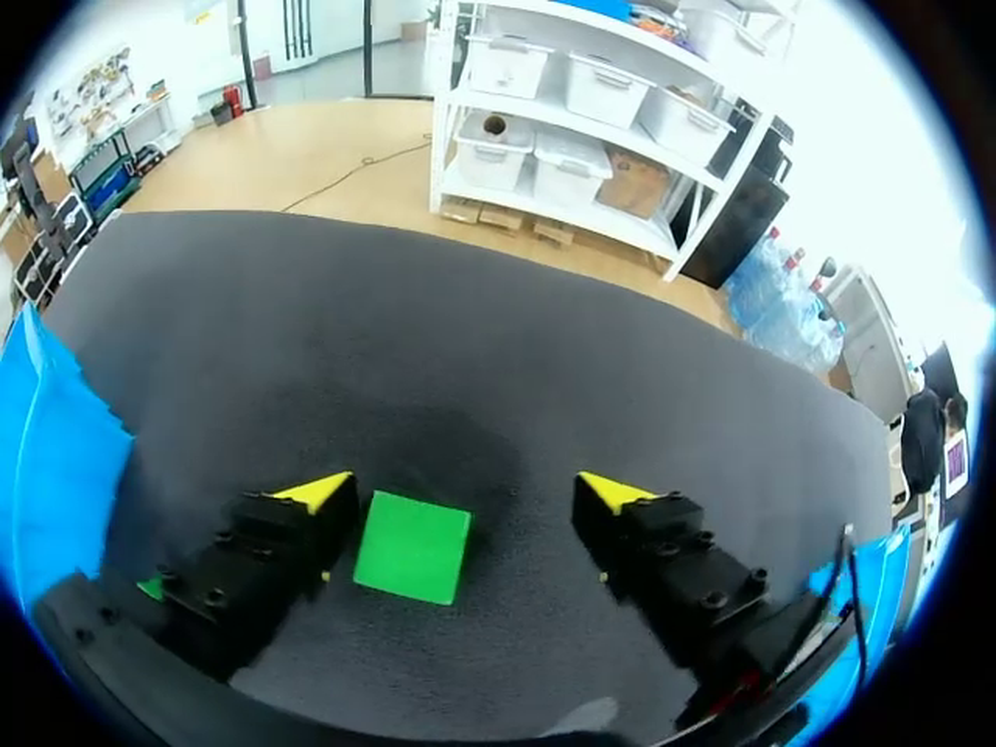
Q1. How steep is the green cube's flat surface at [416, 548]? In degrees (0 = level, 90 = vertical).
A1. 3°.

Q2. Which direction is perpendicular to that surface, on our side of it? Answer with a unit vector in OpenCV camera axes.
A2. [0.13, -0.42, -0.90]

